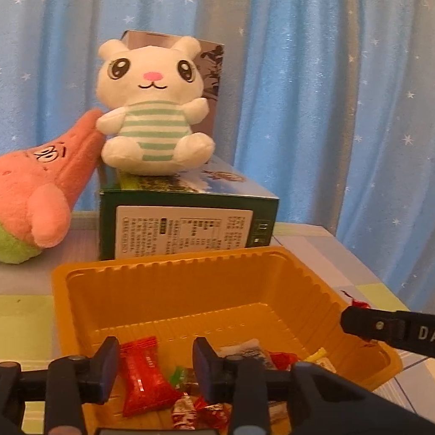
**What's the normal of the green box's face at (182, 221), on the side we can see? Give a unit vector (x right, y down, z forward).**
(0.35, 0.34, -0.87)

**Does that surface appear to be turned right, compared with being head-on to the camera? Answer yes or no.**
Yes

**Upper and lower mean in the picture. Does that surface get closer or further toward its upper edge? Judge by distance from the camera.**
Closer

